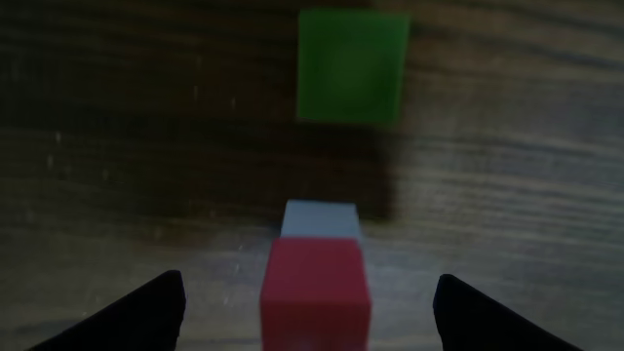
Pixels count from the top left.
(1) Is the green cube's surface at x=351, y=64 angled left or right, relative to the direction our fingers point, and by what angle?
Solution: right by 2 deg
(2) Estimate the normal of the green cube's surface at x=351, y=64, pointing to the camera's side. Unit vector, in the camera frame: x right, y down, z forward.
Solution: (0.00, 0.35, -0.94)
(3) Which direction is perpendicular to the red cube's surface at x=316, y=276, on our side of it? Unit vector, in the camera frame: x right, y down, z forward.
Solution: (0.01, -0.92, -0.38)
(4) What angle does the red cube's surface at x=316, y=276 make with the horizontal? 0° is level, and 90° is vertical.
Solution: 88 deg
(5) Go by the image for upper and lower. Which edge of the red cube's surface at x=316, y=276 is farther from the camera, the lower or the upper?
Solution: the upper edge
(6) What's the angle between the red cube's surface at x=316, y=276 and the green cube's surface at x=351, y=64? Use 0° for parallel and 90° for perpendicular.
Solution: 88 deg
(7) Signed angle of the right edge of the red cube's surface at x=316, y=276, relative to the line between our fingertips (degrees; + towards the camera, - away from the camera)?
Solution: -1
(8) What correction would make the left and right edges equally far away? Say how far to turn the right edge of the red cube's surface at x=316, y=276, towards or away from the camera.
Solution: turn it towards the camera by 2 deg
